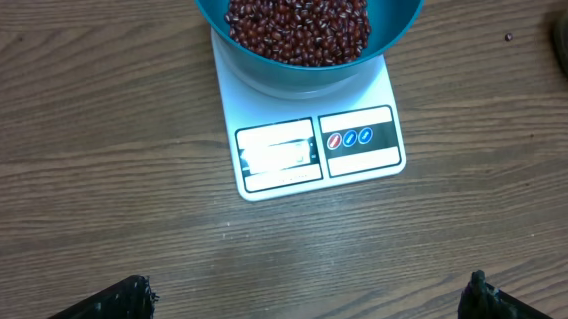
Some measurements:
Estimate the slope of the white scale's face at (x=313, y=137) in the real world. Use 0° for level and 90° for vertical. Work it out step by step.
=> Normal (right, down, forward): [0.02, -0.12, -0.99]
Up: [0.01, -0.22, -0.98]
Result: 6°.
